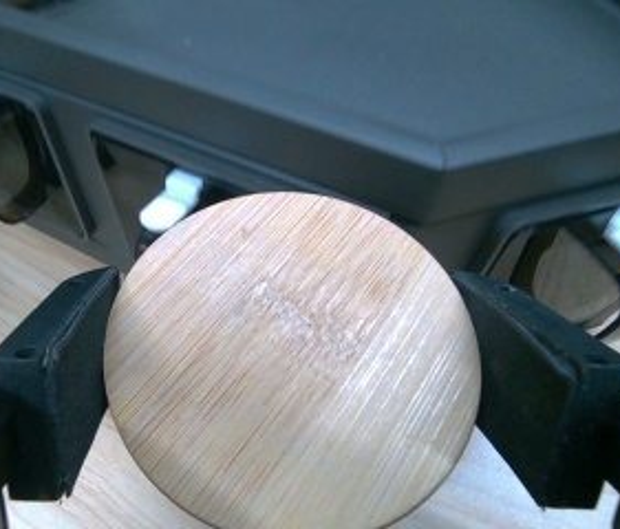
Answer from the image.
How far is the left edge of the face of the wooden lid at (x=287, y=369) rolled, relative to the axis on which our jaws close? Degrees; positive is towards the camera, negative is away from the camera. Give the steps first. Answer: Normal (right, down, forward): (0.11, -0.39, -0.91)
Line between the fingertips: (0.99, 0.01, 0.16)
Result: -2
